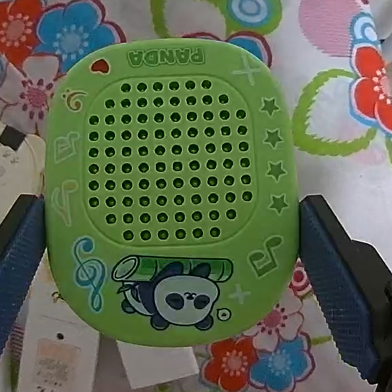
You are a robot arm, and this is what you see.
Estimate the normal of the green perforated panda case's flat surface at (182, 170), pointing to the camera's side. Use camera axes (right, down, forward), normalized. x=0.04, y=-0.05, z=-1.00
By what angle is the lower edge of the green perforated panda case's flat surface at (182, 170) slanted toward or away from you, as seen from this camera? Toward by 7 degrees
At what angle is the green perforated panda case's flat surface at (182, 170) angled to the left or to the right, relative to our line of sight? 0 degrees
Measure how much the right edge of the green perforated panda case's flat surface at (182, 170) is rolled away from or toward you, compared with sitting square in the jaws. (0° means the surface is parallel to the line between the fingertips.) Toward by 1 degree
